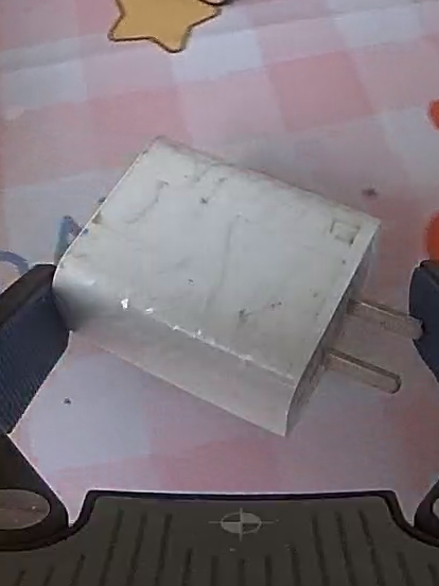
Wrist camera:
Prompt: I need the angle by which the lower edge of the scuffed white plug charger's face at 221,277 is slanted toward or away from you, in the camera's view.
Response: 30° toward

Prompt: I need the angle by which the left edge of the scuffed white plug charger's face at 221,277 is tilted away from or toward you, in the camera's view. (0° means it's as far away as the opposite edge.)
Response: 4° away

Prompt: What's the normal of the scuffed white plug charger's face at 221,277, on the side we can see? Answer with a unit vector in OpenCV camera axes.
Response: [-0.06, -0.49, -0.87]

